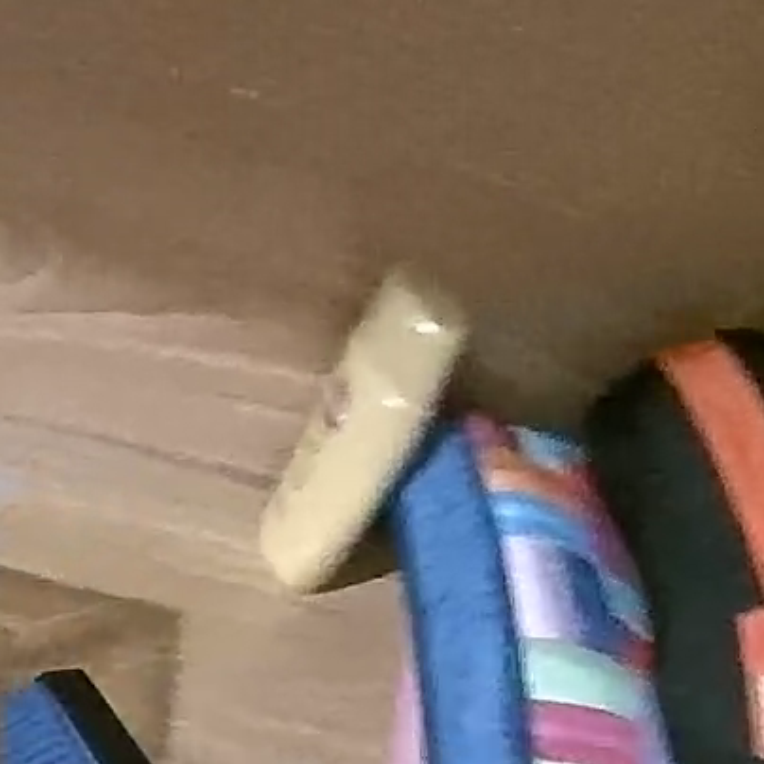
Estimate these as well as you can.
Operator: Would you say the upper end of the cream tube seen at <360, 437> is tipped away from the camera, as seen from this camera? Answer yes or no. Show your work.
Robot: Ends: upper <432, 283>; lower <278, 586>
Axis, lower to upper (right, down, forward): x=0.41, y=-0.77, z=-0.48
Result: No
